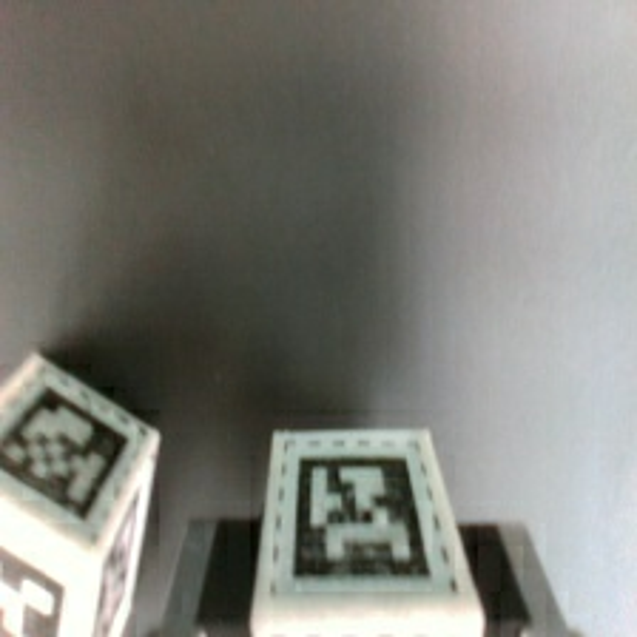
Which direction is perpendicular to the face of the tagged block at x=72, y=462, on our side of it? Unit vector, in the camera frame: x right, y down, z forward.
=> [0.38, -0.87, -0.31]
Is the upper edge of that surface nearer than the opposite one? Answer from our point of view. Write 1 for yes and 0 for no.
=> 0
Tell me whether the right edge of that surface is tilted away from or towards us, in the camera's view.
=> Away
